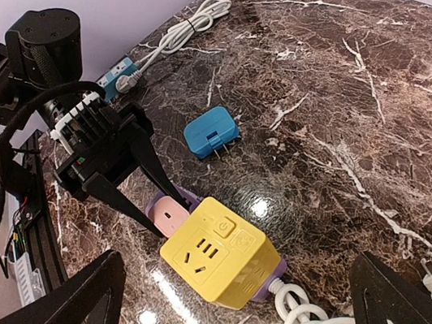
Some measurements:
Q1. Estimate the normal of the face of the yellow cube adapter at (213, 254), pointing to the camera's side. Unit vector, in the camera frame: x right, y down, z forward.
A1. (-0.36, -0.54, -0.76)

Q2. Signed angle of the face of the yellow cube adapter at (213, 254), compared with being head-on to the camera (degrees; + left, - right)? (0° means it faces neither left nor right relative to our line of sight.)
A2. 23

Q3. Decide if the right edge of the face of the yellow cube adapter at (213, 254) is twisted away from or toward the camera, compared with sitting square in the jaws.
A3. toward the camera

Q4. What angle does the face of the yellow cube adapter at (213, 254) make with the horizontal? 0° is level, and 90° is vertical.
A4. 3 degrees

